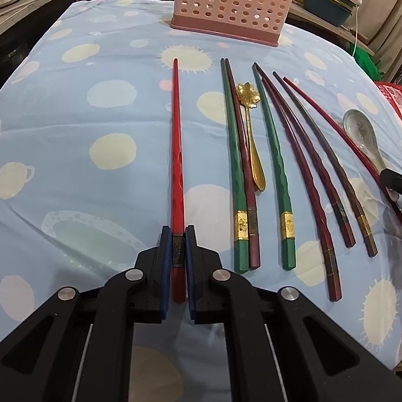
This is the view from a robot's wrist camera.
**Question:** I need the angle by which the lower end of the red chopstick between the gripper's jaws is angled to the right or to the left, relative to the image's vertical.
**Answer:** 1 degree right

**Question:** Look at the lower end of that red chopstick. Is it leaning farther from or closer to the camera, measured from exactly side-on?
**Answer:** closer

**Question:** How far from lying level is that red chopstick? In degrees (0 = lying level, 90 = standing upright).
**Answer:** 2 degrees

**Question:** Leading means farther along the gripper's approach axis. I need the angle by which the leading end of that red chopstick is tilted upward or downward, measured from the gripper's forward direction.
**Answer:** 41 degrees up

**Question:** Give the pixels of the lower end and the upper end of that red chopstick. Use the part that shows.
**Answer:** (179, 303) and (175, 58)

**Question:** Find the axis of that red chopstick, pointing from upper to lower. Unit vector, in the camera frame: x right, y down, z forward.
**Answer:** [0.07, 0.89, -0.45]

